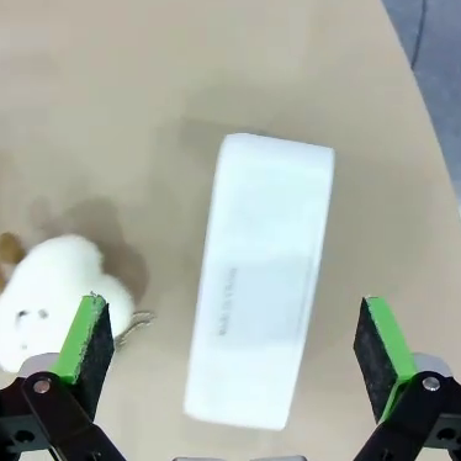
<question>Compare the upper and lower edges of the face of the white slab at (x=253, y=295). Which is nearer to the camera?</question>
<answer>Upper</answer>
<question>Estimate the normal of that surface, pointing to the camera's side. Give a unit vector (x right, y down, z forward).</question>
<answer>x=-0.13, y=0.14, z=-0.98</answer>
